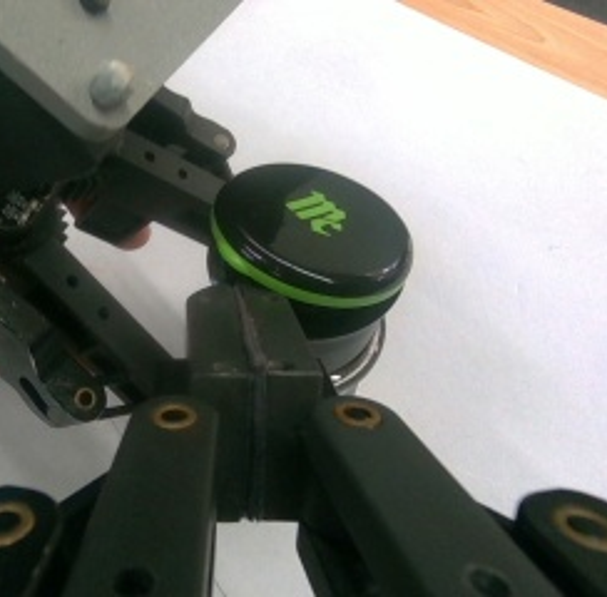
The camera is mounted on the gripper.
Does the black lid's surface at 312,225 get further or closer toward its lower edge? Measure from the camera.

closer

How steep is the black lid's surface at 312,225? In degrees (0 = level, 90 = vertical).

9°

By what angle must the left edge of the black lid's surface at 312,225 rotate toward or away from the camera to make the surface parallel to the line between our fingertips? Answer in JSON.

{"turn": "none", "degrees": 0}

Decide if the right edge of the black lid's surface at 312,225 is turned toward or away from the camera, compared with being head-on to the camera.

away

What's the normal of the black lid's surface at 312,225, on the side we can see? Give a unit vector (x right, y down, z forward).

x=0.18, y=-0.64, z=-0.74

